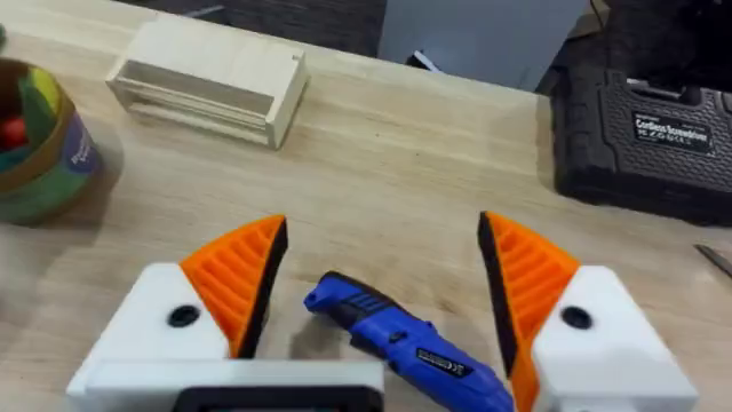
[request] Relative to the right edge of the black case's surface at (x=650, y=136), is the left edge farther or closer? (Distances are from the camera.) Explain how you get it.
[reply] Normal (right, down, forward): x=0.07, y=-0.42, z=-0.91
Result: closer
